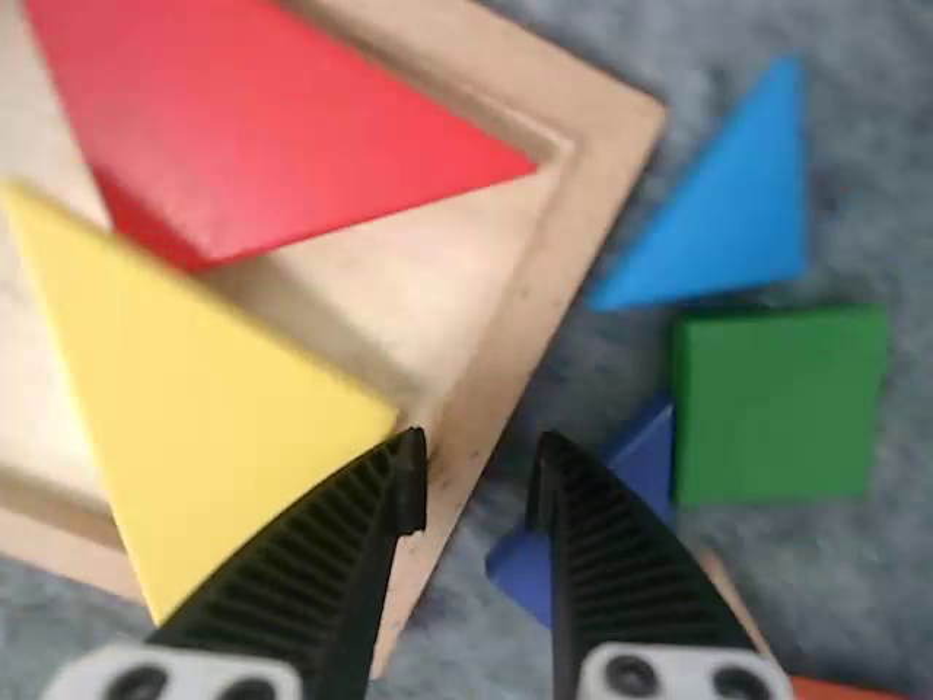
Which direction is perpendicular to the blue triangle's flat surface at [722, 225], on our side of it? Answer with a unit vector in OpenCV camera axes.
(-0.04, 0.33, -0.94)
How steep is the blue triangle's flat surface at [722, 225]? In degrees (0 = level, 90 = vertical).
5 degrees.
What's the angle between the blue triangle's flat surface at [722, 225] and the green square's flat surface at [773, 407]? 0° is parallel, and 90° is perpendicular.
4 degrees.
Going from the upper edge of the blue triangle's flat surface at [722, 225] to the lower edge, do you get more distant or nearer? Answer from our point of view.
More distant.
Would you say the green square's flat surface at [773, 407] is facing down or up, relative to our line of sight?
Down.
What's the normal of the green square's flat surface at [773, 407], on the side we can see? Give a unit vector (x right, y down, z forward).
(0.02, 0.30, -0.95)
